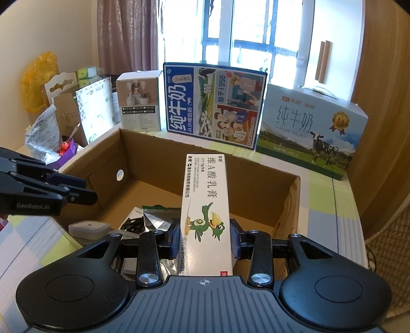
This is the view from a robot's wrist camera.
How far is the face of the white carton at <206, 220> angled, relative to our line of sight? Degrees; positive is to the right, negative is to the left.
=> -1
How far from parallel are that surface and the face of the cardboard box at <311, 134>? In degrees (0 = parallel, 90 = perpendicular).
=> 80°
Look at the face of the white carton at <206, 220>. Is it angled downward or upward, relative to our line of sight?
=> Upward
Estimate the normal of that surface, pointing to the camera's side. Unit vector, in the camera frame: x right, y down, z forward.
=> (-0.03, -0.69, -0.72)
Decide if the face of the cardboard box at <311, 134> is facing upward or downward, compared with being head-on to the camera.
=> Downward
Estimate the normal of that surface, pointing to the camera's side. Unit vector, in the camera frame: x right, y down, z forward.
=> (-0.46, 0.52, -0.72)
